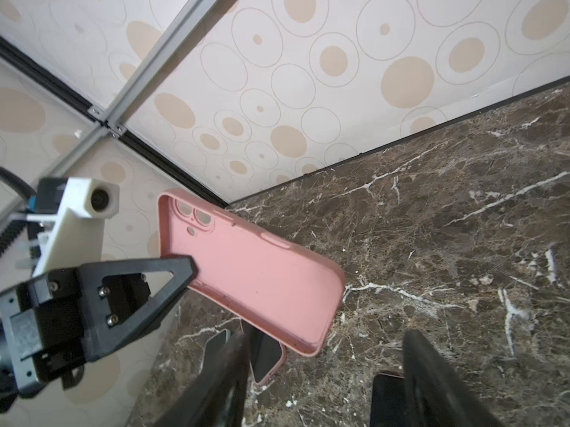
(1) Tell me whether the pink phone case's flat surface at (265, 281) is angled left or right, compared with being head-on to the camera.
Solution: Left
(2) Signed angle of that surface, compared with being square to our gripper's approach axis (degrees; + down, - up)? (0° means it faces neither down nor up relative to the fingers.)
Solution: -11
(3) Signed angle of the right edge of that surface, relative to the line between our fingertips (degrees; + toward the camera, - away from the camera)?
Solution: 21
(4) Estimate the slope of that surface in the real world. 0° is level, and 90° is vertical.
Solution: 53°
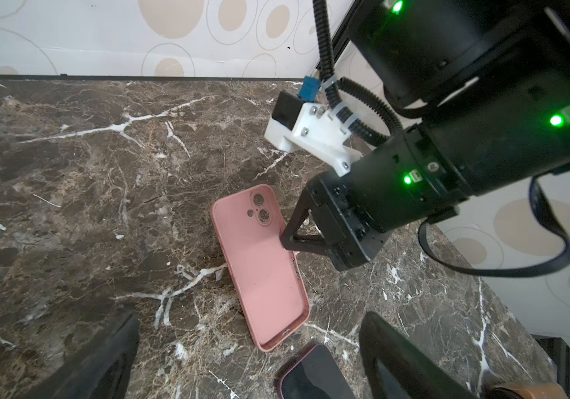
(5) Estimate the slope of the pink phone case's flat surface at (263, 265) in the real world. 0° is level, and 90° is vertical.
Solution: 26°
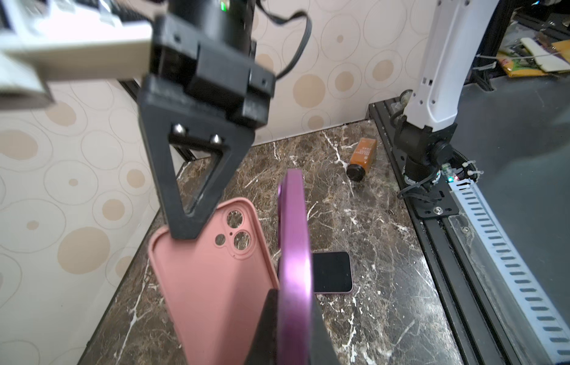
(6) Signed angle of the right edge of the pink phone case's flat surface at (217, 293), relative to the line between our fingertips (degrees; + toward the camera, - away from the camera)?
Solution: -33
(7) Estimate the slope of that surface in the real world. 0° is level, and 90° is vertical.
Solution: 58°
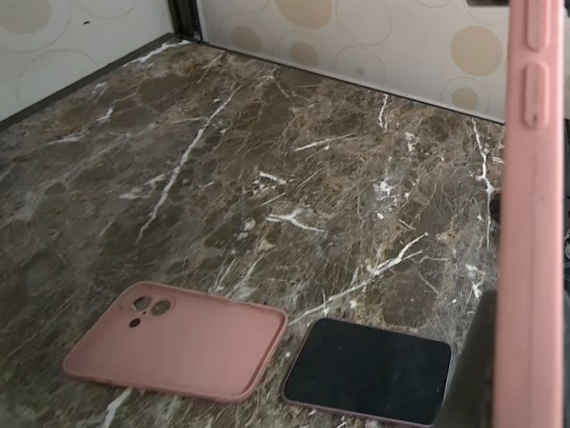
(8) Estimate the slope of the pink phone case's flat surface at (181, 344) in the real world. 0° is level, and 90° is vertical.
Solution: 0°
